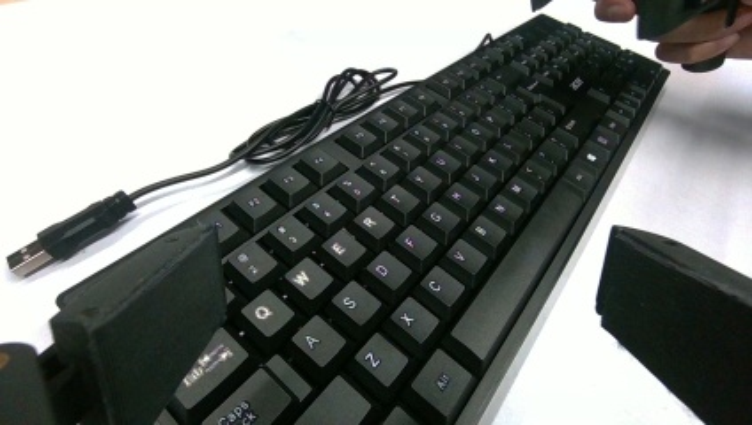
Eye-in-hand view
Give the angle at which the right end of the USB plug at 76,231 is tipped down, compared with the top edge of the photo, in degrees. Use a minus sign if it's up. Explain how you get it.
Ends: right 131,198; left 11,270
Result: -31
